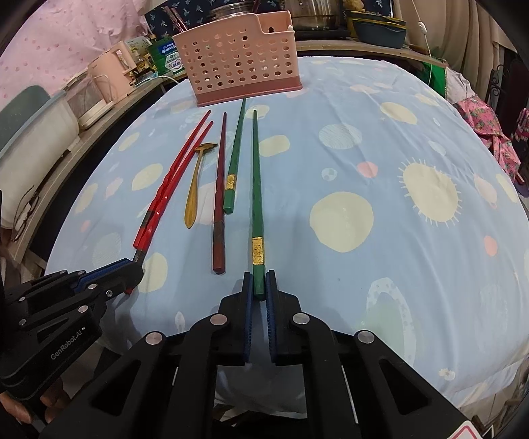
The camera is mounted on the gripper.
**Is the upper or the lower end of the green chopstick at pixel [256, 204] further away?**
The upper end

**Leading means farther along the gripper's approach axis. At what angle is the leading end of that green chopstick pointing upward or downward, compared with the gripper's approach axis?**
Upward by 40 degrees

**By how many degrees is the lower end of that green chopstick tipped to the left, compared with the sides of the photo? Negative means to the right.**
-1

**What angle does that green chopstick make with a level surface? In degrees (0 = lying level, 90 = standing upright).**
1 degree

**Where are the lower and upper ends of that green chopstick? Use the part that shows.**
[259, 300] and [255, 109]

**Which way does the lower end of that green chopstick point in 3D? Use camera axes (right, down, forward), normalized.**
[0.04, 0.80, -0.60]

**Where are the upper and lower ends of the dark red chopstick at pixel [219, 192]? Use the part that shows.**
[225, 112] and [218, 274]

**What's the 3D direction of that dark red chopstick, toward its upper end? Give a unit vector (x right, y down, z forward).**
[-0.11, -0.79, 0.60]

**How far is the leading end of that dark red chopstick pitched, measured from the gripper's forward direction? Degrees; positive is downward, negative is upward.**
-40

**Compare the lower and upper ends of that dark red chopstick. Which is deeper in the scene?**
The upper end

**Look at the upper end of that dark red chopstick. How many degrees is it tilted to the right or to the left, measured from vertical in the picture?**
To the right by 2 degrees

